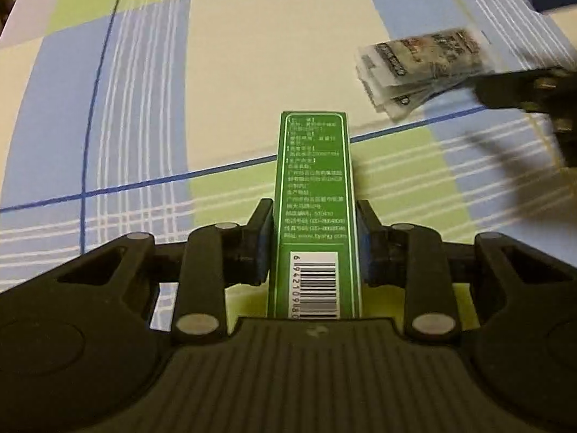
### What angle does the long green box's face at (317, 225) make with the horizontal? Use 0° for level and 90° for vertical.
10 degrees

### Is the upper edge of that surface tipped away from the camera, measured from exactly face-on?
yes

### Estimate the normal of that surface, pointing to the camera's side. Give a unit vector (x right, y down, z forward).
(-0.04, -0.50, -0.86)

